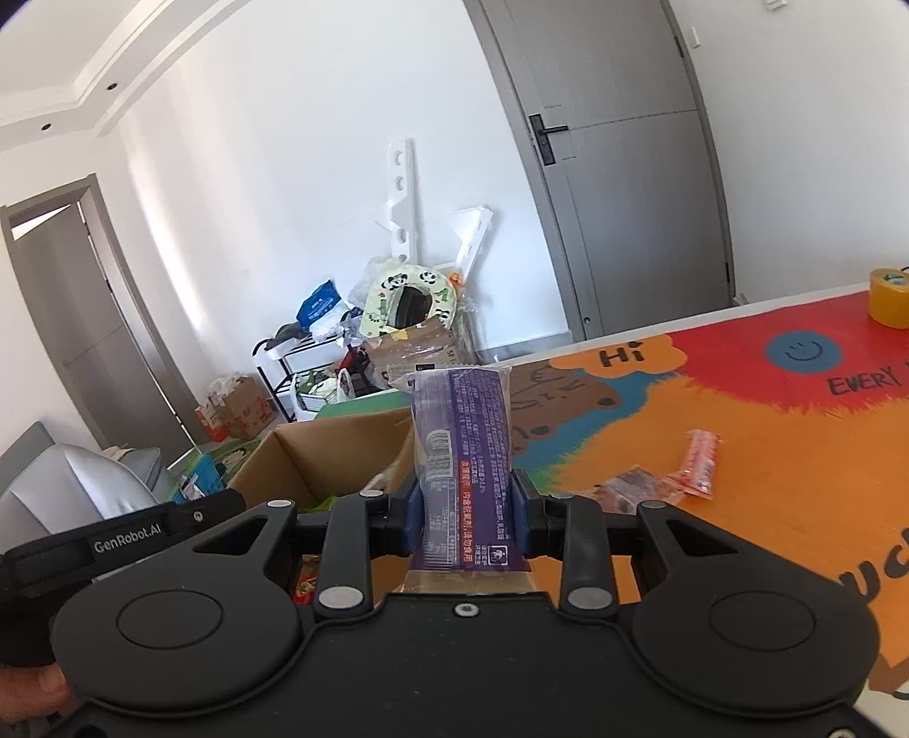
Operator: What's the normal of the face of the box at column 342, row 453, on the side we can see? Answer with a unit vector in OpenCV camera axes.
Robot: (-0.22, 0.43, -0.88)
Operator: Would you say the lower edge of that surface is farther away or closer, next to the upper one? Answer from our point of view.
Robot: Farther away
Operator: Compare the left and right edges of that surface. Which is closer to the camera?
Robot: Right
